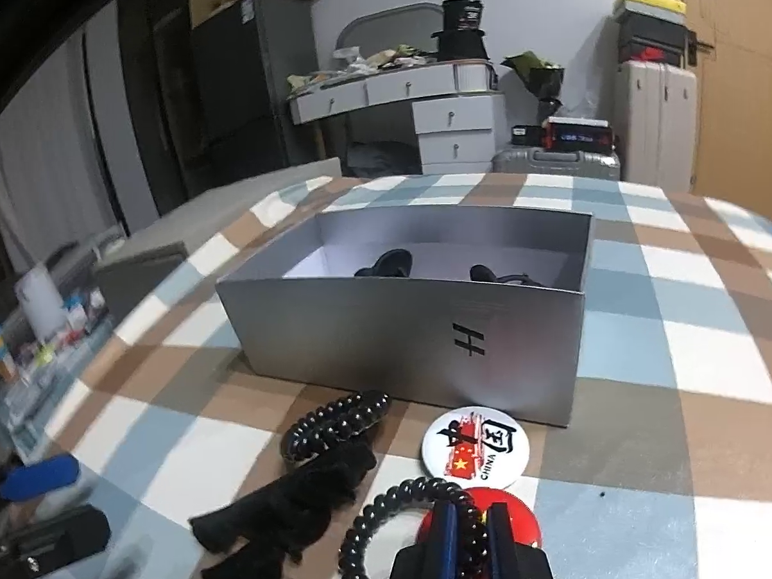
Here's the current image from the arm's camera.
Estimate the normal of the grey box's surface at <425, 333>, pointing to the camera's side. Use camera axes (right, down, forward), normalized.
(-0.45, 0.47, -0.76)

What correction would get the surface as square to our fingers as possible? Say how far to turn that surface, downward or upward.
Turn it up by 32°

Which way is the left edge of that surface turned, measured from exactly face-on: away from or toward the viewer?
Away

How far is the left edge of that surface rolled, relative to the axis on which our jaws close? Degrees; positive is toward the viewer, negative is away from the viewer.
-17

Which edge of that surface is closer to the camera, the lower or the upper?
Upper

